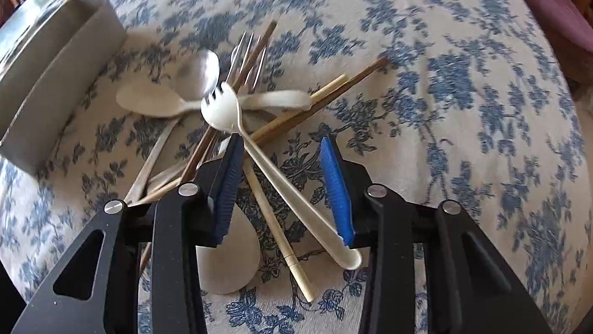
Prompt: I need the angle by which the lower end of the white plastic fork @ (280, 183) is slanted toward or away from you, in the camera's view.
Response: 3 deg toward

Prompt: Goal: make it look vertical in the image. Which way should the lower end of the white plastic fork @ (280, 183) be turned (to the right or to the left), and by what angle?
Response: Turn it 40 deg left

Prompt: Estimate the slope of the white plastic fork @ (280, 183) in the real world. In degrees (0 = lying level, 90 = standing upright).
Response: 13 deg

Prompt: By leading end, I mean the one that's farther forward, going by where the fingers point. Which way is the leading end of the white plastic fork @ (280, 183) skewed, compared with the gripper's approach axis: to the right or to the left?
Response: Left

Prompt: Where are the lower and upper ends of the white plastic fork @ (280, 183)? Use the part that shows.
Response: (357, 267) and (210, 91)

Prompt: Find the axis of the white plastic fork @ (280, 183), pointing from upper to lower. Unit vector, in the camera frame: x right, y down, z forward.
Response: (0.64, 0.77, -0.06)

